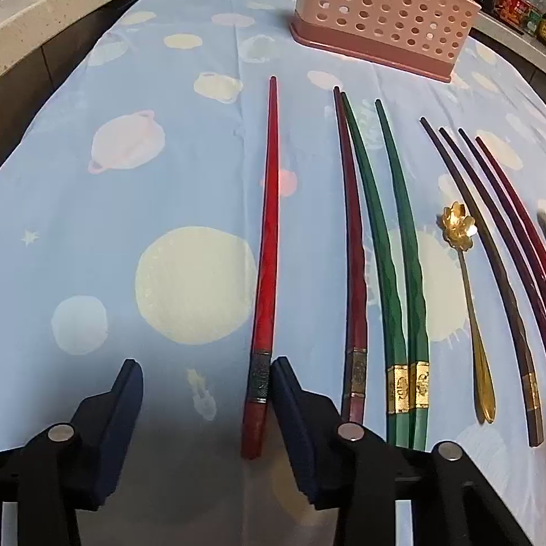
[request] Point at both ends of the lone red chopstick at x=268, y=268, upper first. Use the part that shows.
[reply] x=272, y=76 and x=249, y=460
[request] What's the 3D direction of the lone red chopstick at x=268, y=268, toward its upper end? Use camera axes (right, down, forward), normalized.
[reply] (0.05, -0.86, 0.50)
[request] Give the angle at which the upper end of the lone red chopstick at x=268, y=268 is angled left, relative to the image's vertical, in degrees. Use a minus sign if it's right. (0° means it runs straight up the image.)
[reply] -4
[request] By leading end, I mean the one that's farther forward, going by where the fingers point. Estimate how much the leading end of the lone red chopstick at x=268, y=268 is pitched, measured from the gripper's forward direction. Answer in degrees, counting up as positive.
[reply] 46
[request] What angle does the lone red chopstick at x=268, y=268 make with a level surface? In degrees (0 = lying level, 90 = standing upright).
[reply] 0°
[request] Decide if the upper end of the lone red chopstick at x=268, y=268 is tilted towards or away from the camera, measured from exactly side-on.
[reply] away from the camera
